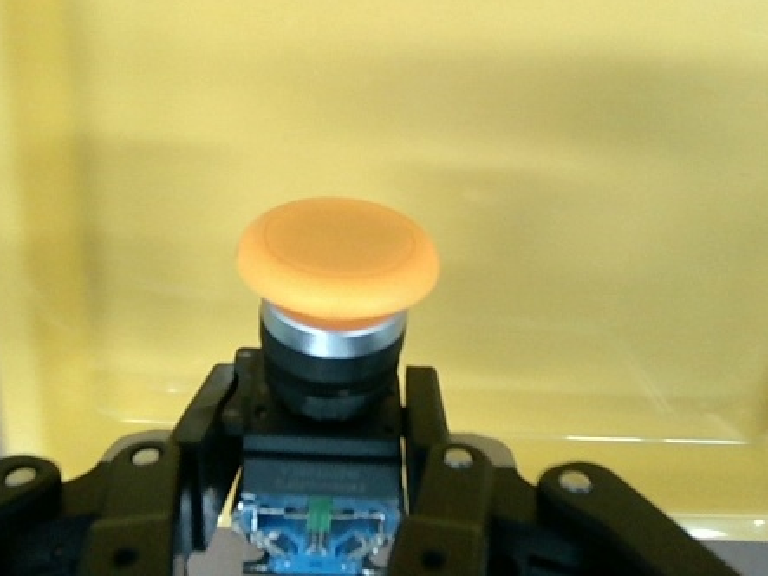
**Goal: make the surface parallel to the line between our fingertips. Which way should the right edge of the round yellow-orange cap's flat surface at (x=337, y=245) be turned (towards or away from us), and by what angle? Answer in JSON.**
{"turn": "towards", "degrees": 4}

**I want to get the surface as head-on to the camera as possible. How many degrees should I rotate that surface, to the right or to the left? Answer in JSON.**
{"turn": "left", "degrees": 4}

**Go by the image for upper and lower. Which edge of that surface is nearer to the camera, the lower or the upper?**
Lower.

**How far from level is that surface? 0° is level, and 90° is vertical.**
80 deg.

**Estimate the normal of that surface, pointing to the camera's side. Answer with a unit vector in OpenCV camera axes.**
(0.07, -0.78, -0.62)

